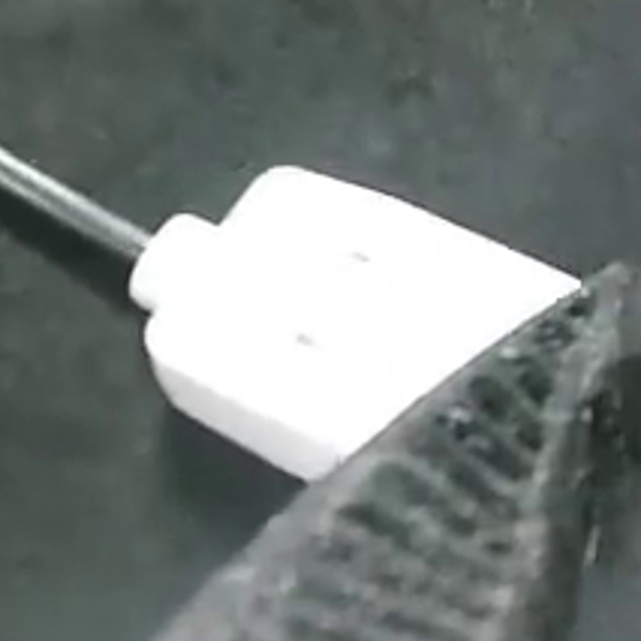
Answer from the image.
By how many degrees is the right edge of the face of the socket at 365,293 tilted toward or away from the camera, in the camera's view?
Away by 1°

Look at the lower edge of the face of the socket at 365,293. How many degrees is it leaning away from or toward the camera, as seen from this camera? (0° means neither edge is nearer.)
Toward by 32°

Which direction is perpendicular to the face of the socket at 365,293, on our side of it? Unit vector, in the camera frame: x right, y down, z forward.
[-0.01, -0.51, -0.86]

